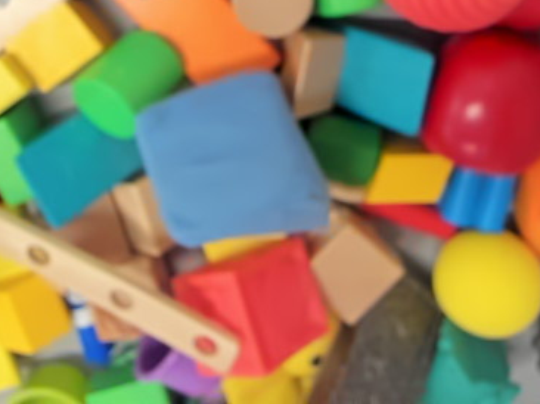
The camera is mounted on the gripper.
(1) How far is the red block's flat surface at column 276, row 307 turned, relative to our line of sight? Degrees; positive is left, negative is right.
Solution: -40
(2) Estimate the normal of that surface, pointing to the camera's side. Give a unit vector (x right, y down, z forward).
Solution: (0.64, -0.15, -0.75)
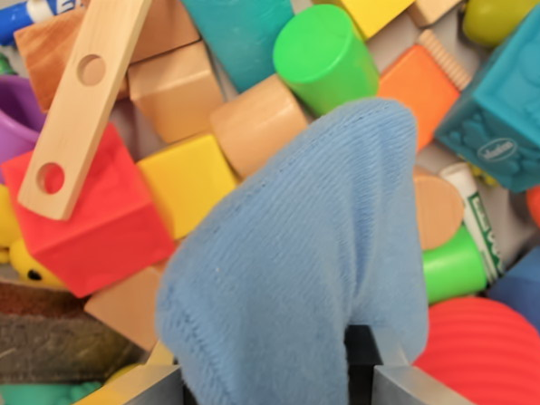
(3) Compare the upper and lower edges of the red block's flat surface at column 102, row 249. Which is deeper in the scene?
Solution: lower
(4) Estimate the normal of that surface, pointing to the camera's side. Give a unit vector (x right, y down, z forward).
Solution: (0.46, 0.74, -0.49)
